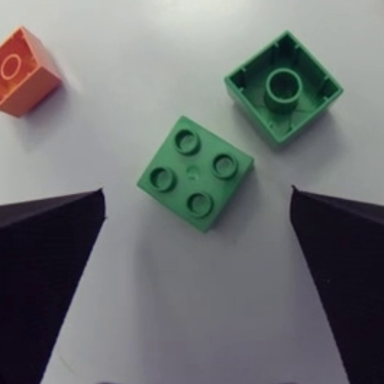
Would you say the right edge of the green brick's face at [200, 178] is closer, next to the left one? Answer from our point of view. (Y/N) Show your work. Normal (right, down, forward): (-0.18, -0.04, -0.98)
Result: Y
